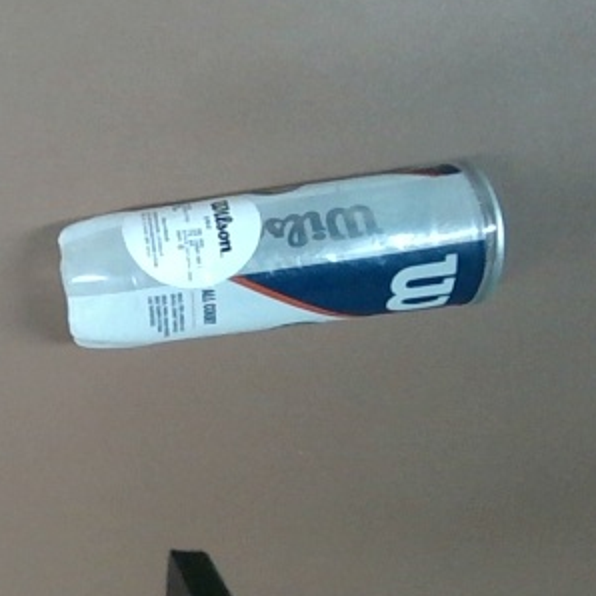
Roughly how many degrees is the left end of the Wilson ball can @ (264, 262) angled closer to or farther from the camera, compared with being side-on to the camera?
closer by 12 degrees
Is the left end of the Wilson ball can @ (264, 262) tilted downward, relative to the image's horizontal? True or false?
true
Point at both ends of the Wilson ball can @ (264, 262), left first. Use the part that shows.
(62, 295) and (503, 223)
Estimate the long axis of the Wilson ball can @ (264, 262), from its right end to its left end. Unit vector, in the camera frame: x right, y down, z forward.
(-0.96, 0.16, -0.23)
